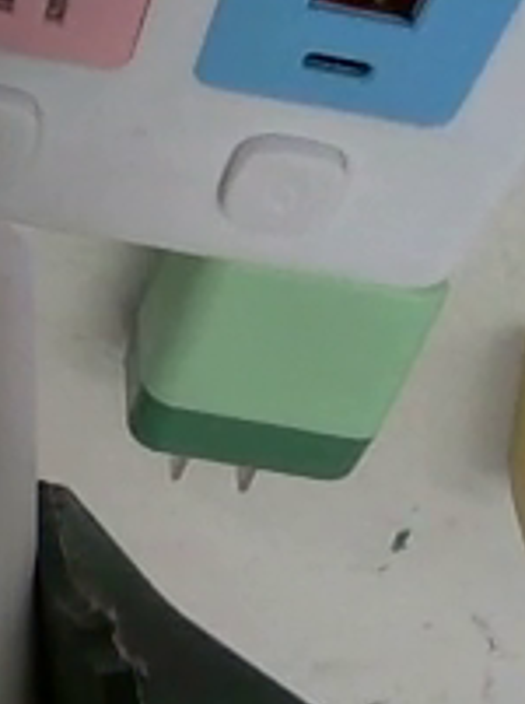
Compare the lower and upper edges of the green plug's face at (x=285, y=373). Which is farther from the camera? The lower edge.
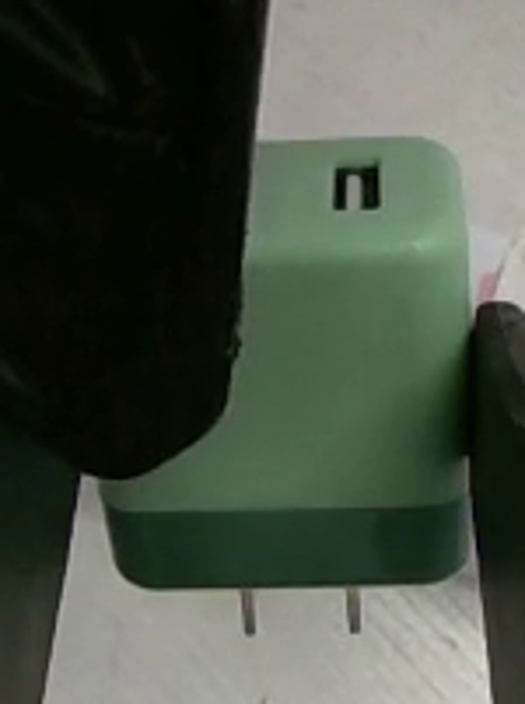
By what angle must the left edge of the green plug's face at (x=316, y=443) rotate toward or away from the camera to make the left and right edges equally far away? Turn it toward the camera by 2°.
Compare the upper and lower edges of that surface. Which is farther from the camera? The lower edge.
